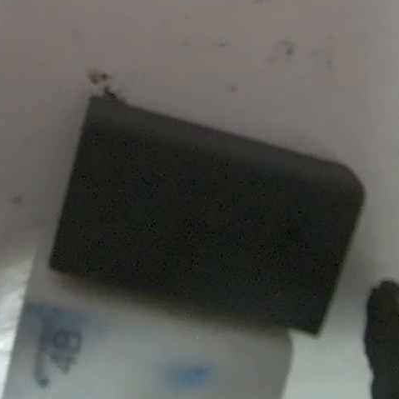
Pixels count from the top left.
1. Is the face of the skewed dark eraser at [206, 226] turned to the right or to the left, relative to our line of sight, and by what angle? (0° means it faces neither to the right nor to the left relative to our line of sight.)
8 deg right.
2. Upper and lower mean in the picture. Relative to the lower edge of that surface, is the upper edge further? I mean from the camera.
Nope.
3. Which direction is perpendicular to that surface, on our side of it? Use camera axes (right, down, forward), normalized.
[0.12, 0.44, -0.89]
